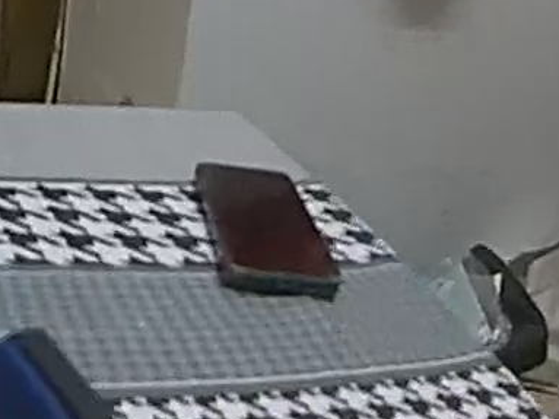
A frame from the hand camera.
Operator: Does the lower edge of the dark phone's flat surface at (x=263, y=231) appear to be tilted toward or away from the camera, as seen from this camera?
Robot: Toward the camera.
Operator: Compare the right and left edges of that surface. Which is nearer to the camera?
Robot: The left edge.
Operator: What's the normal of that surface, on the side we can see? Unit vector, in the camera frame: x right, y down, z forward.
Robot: x=0.22, y=-0.90, z=-0.37
